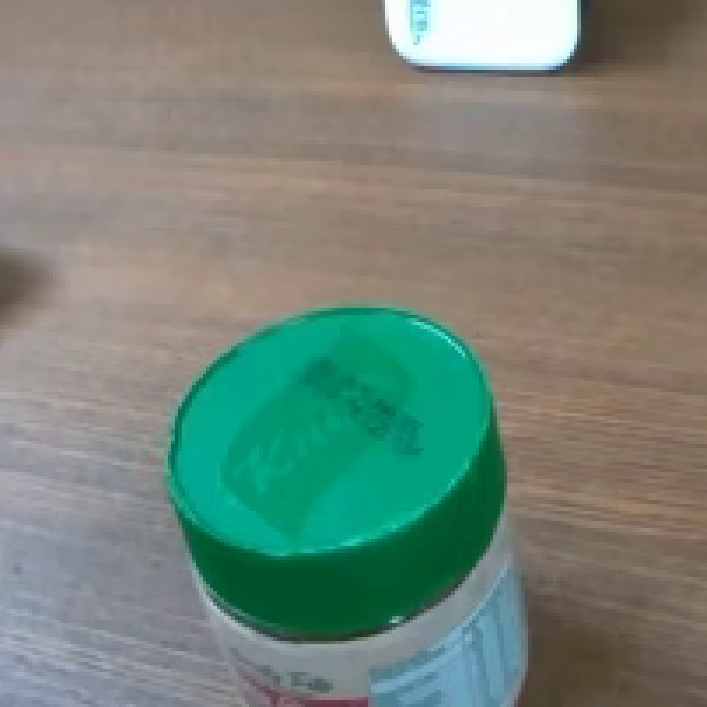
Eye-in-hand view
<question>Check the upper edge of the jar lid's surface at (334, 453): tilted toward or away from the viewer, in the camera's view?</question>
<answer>away</answer>
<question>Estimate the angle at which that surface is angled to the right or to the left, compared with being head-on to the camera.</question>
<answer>left by 12°</answer>
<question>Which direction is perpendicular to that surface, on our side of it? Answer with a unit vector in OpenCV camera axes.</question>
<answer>(-0.15, -0.72, -0.68)</answer>
